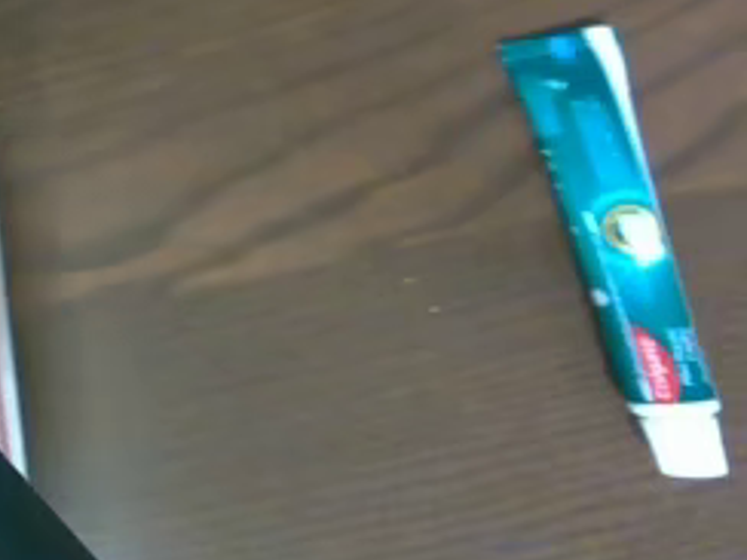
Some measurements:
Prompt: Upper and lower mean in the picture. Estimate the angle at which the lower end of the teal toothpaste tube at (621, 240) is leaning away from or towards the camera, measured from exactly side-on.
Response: 0°.

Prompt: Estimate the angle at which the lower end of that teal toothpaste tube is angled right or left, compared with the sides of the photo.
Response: 17° right.

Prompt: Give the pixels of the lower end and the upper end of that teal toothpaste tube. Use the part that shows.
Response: (696, 476) and (556, 29)

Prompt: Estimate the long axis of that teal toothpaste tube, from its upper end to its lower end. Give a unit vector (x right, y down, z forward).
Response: [0.17, 0.99, 0.02]

